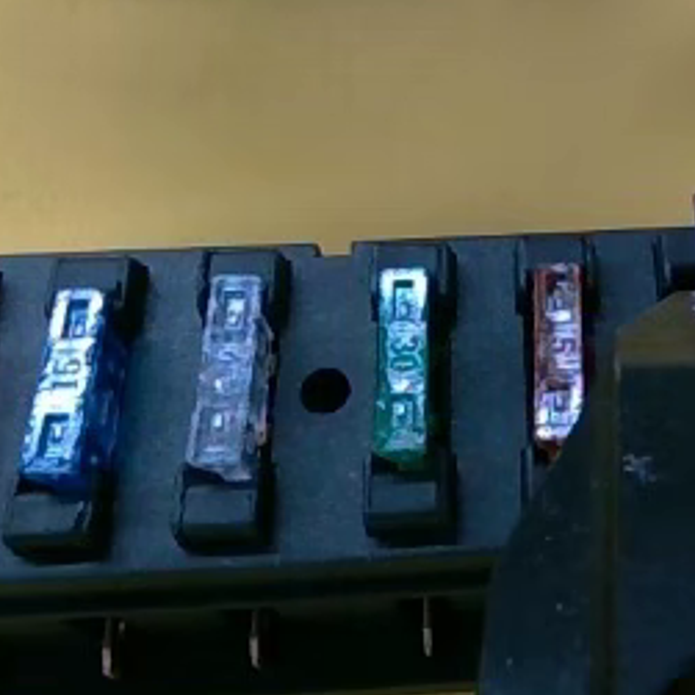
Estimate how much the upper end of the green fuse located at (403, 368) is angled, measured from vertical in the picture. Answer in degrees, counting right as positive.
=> 1
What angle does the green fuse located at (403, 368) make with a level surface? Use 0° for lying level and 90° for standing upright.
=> 5°.
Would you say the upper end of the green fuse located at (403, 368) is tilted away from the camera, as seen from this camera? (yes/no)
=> Yes.
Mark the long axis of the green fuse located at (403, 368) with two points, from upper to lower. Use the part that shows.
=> (404, 269) and (401, 469)
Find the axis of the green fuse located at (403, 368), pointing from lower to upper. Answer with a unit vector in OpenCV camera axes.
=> (0.03, -0.90, 0.43)
